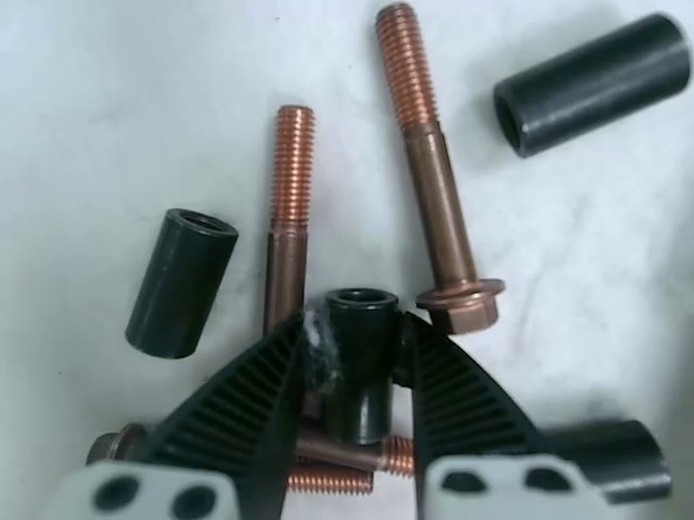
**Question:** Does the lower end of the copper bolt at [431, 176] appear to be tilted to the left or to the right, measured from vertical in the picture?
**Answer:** To the right

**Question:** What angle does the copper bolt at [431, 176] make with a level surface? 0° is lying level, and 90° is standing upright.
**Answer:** 6 degrees

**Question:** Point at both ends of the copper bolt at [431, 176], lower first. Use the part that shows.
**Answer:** [466, 332] and [392, 4]

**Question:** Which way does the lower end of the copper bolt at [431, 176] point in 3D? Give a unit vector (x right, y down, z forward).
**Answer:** [0.23, 0.97, 0.06]

